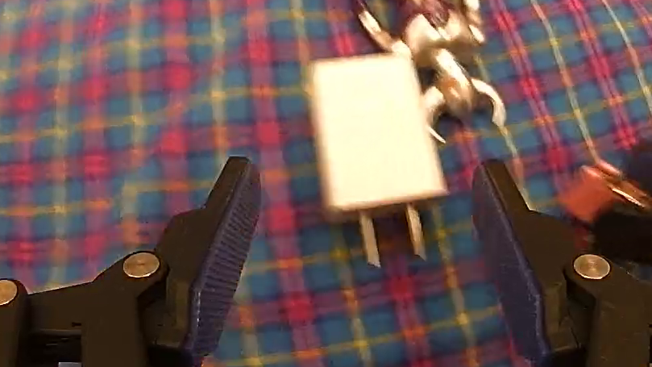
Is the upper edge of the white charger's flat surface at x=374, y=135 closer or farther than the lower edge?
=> Farther
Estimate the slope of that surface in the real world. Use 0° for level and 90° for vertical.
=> 3 deg
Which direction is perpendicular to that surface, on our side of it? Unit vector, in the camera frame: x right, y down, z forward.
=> (-0.02, -0.23, -0.97)
